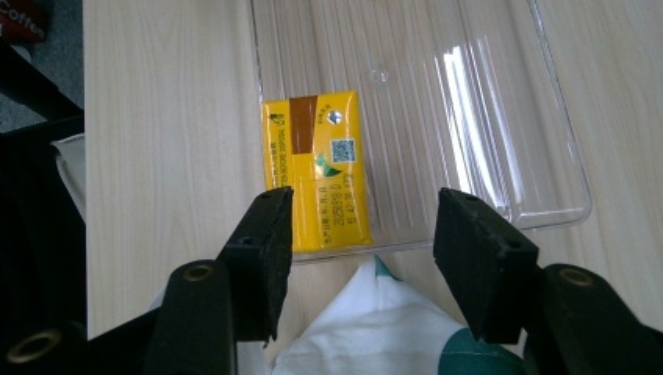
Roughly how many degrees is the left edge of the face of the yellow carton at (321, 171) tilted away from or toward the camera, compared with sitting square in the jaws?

5 degrees away

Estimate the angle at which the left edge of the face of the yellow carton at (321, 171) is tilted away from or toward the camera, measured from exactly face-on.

6 degrees away

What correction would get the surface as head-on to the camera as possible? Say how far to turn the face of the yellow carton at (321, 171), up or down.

turn it 12 degrees down

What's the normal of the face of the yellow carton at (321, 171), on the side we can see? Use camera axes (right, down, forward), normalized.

x=-0.07, y=-0.16, z=-0.98

